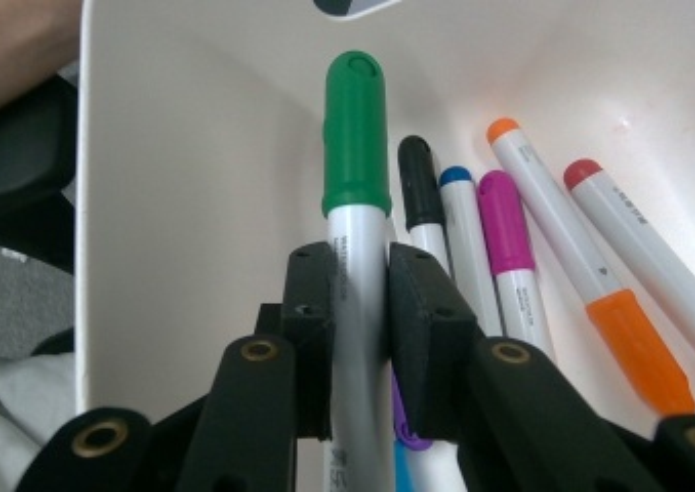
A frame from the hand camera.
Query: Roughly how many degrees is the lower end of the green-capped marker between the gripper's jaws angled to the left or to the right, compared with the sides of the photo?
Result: 0°.
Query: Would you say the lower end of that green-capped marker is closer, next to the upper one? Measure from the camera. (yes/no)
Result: Yes.
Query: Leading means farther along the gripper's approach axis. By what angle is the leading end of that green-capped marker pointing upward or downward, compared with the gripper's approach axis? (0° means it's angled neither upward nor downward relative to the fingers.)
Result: 54° up.
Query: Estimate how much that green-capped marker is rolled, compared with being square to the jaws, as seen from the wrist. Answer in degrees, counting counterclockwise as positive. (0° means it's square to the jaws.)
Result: -2
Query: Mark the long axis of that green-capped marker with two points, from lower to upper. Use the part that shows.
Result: <357, 216> and <356, 51>
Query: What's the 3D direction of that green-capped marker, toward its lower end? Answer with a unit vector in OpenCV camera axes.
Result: (0.00, 0.95, -0.32)
